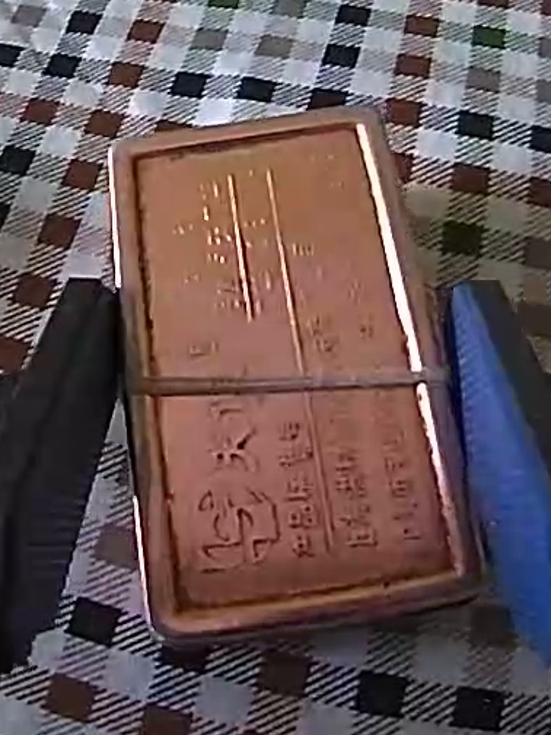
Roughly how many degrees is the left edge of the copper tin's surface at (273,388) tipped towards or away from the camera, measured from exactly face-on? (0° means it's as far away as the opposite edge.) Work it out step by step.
Normal (right, down, forward): [-0.06, -0.27, -0.96]
Result: away from the camera by 3 deg

